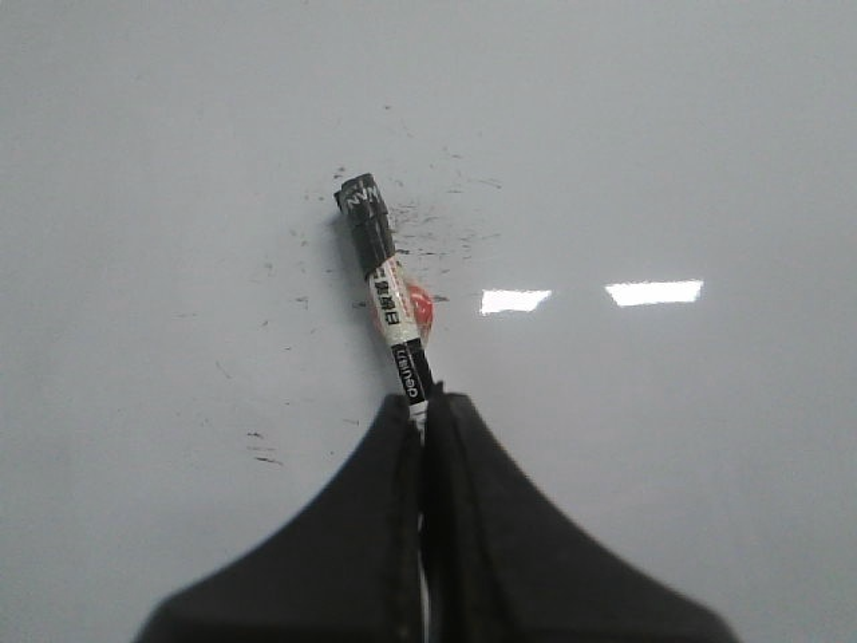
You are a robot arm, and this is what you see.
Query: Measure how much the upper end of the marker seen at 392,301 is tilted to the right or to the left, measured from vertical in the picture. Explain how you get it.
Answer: Ends: upper 352,178; lower 432,424
Result: left by 18 degrees
